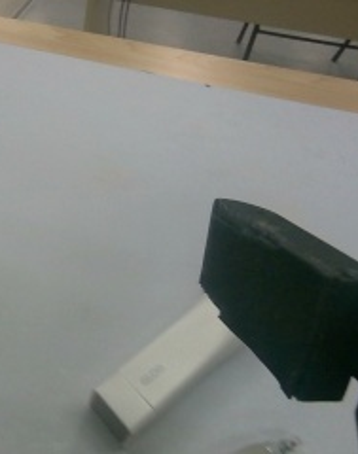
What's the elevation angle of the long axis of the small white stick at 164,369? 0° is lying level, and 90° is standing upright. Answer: 1 degree.
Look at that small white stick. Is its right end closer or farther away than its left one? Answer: Farther away.
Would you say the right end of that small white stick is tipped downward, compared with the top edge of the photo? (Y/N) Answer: N
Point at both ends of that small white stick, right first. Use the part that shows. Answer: 227,317 and 102,420
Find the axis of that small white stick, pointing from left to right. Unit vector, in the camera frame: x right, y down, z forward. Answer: x=0.62, y=-0.43, z=0.65
